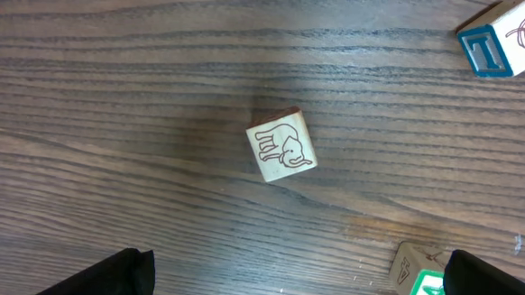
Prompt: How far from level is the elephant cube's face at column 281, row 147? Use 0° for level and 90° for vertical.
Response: 1 deg

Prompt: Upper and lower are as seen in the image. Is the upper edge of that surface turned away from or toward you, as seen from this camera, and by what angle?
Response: 12 deg toward

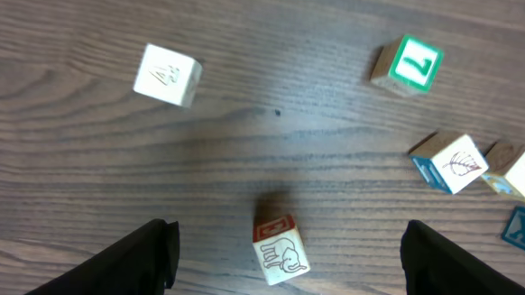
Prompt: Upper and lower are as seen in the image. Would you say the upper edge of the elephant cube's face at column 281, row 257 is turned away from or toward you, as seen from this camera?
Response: toward

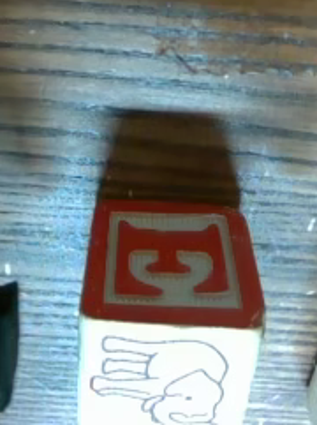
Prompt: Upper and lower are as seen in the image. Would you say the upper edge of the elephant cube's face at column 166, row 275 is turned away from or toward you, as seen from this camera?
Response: away

